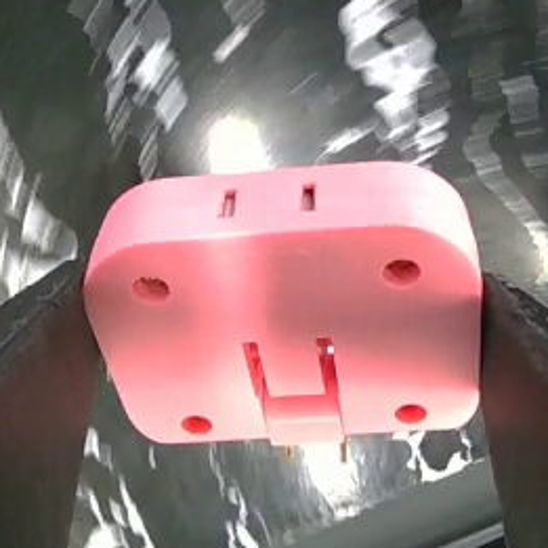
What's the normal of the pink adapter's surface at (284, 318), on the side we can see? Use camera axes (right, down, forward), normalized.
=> x=-0.02, y=0.69, z=-0.72
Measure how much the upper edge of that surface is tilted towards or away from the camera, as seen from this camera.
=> Towards by 47 deg
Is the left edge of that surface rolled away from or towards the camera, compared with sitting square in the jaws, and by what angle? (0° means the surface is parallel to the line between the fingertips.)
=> 0 deg
